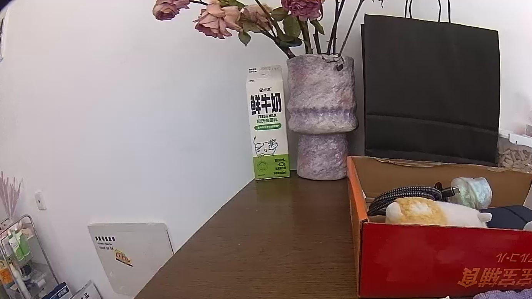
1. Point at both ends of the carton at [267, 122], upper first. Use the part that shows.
[264, 65] and [272, 179]
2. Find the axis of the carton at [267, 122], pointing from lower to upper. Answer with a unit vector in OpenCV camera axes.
x=-0.09, y=-0.99, z=-0.14
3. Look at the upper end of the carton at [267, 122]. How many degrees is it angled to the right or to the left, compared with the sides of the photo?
4° to the left
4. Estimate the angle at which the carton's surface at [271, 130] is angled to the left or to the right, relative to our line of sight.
4° to the left
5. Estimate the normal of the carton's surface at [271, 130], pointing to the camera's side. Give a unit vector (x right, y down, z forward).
x=-0.08, y=0.15, z=-0.99
